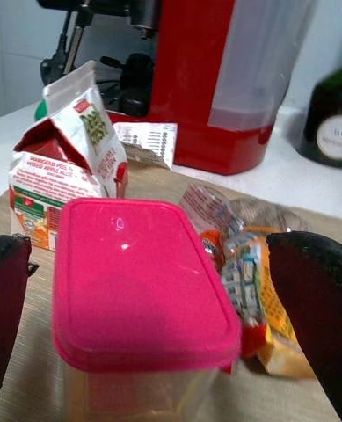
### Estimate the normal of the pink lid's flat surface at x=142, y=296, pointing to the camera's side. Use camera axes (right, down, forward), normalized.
x=0.15, y=-0.84, z=-0.51

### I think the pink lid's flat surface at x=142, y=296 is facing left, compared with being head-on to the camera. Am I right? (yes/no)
No.

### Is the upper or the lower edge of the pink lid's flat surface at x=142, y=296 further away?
The upper edge.

